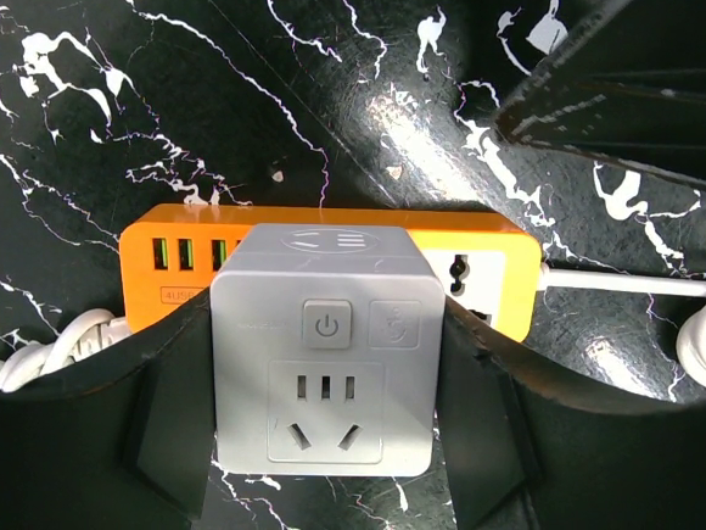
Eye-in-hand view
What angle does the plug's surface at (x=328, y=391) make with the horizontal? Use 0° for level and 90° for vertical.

7°.

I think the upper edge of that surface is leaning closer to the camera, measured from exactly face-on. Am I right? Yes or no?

Yes.

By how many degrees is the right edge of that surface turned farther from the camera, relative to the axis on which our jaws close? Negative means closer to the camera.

0

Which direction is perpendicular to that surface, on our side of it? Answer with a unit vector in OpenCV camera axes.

(0.04, 0.21, -0.98)

